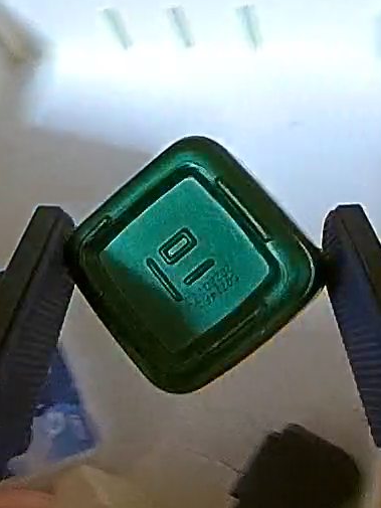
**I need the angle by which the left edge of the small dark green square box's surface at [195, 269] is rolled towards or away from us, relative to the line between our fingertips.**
Away by 12°.

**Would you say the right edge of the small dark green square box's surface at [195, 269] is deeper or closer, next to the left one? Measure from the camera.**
Closer.

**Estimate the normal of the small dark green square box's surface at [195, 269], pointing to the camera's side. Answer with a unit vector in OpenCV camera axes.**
(-0.23, 0.06, -0.97)

